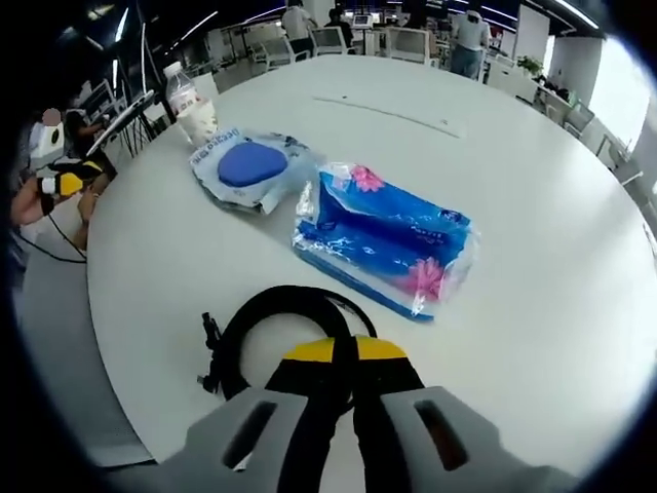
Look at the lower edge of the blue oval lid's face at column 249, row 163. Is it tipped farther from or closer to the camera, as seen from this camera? Closer
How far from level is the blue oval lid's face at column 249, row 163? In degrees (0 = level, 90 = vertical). 1°
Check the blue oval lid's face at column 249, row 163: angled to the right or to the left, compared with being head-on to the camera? Left
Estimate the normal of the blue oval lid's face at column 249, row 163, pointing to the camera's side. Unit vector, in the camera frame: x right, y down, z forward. x=-0.09, y=-0.51, z=-0.85
